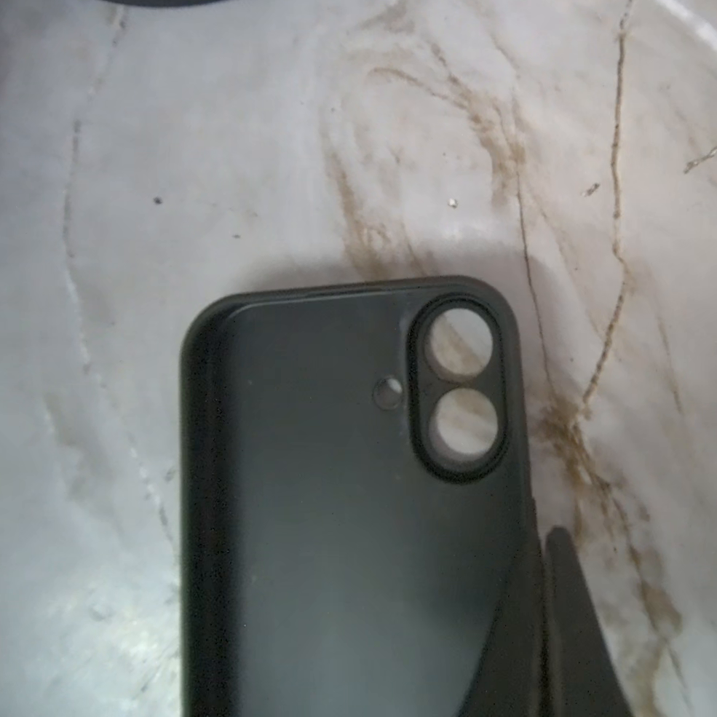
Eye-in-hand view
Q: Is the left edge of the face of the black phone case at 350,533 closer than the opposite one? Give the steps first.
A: Normal (right, down, forward): [-0.33, 0.04, -0.94]
Result: No.
